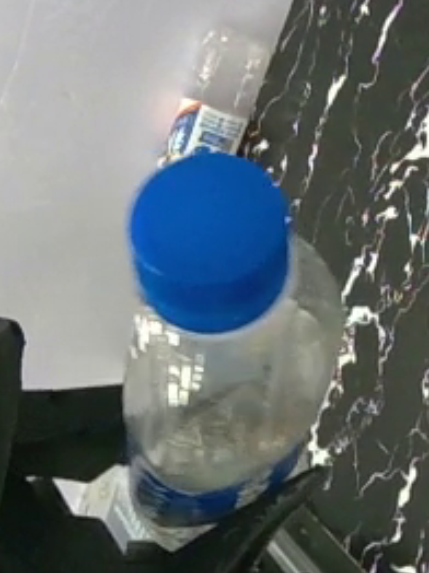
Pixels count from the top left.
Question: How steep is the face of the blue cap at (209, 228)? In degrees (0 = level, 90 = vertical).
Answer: 54 deg.

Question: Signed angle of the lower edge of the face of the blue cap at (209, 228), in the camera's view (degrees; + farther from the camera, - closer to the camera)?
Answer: -24

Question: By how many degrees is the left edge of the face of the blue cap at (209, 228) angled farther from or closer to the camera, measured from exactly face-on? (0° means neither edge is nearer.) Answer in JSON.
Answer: {"direction": "farther", "degrees": 3}

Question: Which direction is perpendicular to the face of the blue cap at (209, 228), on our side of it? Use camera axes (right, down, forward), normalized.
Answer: (-0.05, -0.34, -0.94)

